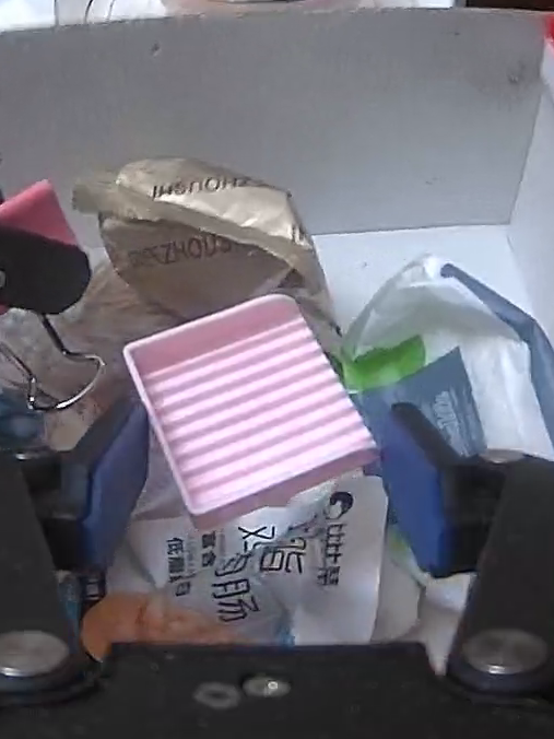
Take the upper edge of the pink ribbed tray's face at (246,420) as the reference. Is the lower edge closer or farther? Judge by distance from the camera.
closer
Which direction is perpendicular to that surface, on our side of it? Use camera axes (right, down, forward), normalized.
(0.00, -0.57, -0.82)
